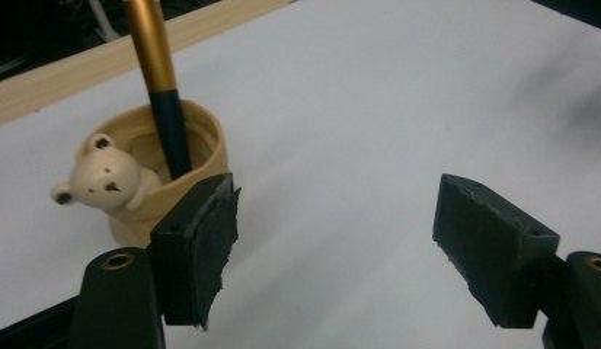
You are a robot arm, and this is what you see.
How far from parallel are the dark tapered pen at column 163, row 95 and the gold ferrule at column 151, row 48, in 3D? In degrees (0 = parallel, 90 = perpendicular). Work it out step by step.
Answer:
Ends: upper column 141, row 0; lower column 181, row 177
Axis, lower to upper (right, down, forward): [-0.08, -0.93, -0.36]
Other ends: upper column 140, row 0; lower column 161, row 91
Other axis, lower to upper: [-0.10, -0.94, -0.34]
Result: 1°
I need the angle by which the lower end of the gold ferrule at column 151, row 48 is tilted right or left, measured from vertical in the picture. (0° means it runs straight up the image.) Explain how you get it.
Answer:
Ends: lower column 161, row 91; upper column 140, row 0
Result: right by 13°
